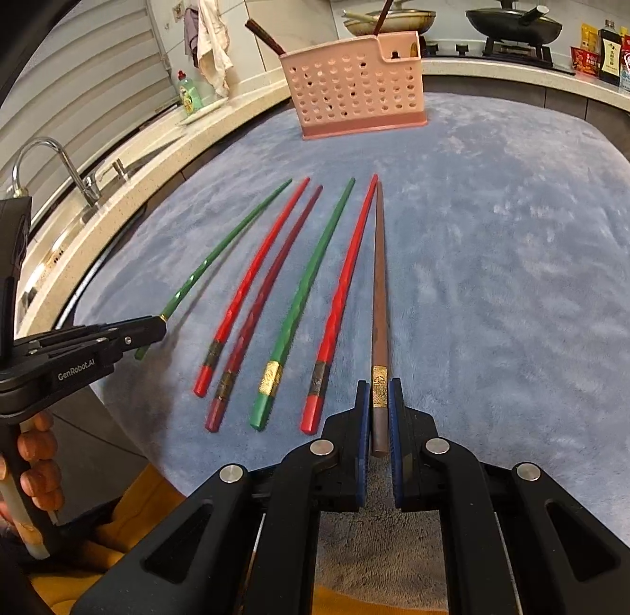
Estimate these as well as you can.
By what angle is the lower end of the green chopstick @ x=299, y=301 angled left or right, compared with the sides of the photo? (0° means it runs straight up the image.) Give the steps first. Ends: lower x=255, y=429; upper x=354, y=177
Result: Left by 21 degrees.
